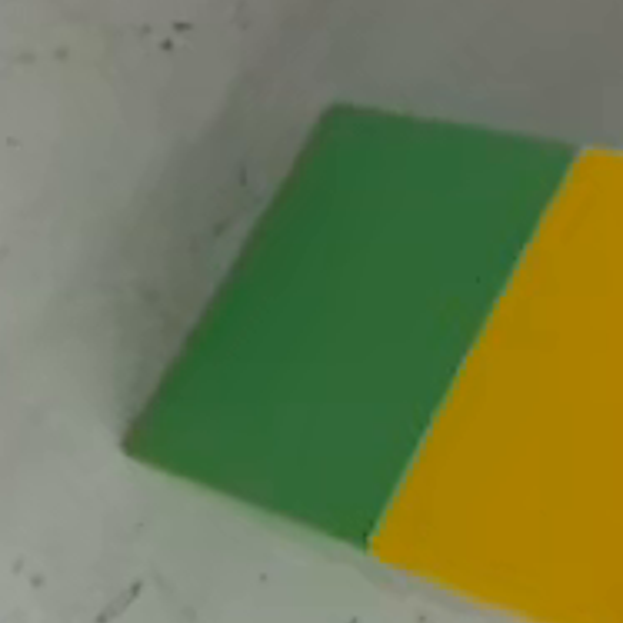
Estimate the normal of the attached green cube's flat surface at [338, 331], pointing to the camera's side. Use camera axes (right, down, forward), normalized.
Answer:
x=-0.79, y=-0.41, z=-0.45
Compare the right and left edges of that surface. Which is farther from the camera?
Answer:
Left
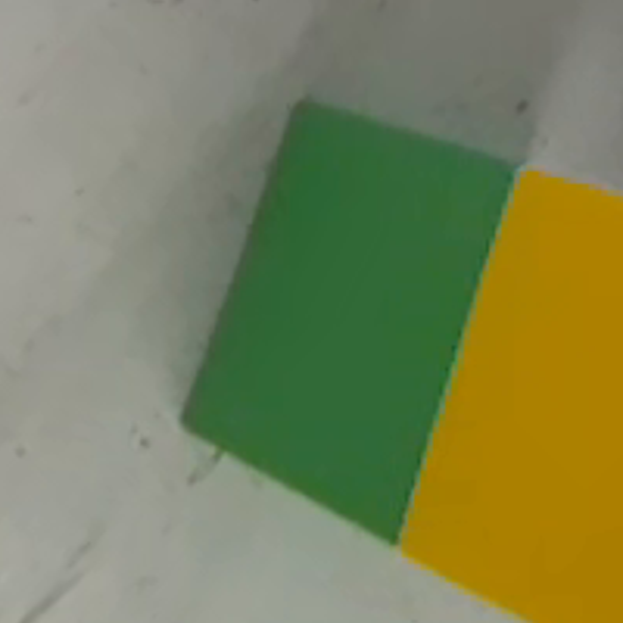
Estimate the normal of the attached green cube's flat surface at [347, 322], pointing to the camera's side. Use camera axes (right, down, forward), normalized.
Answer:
x=-0.81, y=-0.23, z=-0.55
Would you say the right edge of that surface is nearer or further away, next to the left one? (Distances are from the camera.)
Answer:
Nearer
